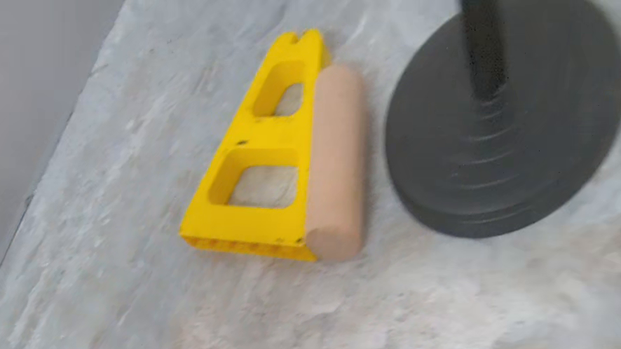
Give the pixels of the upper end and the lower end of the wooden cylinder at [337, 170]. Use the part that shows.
[342, 64] and [333, 261]
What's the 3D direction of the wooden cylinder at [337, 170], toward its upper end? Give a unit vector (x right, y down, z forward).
[0.08, -0.80, 0.59]
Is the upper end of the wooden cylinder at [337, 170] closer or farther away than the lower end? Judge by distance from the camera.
Farther away
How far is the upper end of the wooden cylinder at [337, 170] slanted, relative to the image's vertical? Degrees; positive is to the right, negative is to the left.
3
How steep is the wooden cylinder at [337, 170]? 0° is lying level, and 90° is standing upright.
1°
